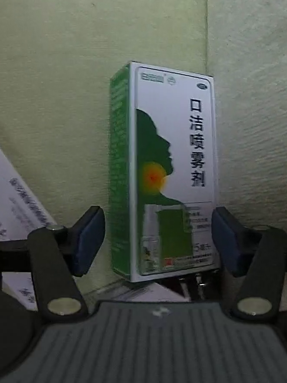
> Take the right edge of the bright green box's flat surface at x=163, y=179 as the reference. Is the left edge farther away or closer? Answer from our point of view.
closer
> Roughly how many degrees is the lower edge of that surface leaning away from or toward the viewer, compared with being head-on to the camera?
4 deg toward the viewer
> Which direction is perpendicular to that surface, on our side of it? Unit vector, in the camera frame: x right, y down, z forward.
x=0.40, y=-0.02, z=-0.92
